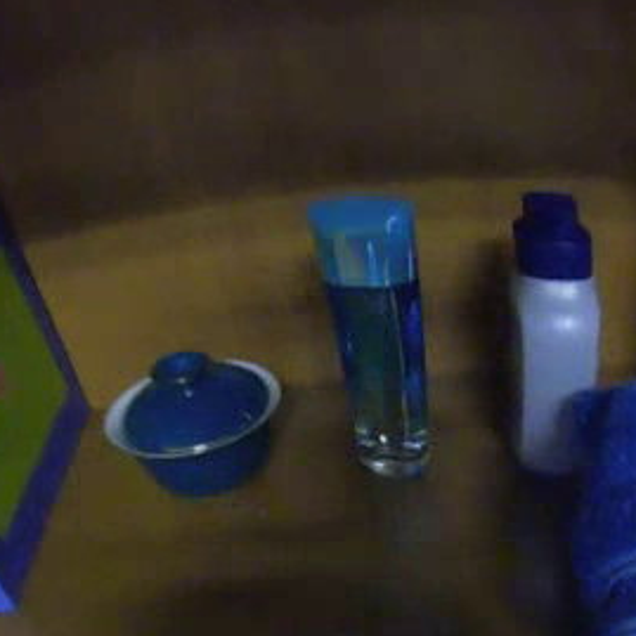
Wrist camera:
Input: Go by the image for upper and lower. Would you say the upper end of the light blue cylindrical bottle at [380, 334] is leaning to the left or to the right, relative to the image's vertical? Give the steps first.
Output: Ends: upper [356, 196]; lower [397, 475]
Result: Left
